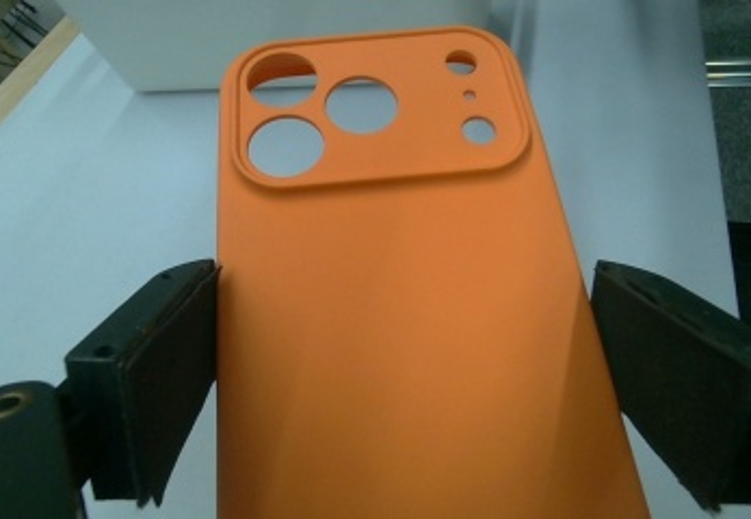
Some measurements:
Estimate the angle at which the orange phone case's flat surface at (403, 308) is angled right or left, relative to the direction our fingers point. left by 1 degree
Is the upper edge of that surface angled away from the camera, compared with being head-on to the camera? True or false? true
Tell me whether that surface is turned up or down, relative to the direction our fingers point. up
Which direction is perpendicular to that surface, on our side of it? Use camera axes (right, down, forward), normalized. (0.03, -0.34, -0.94)
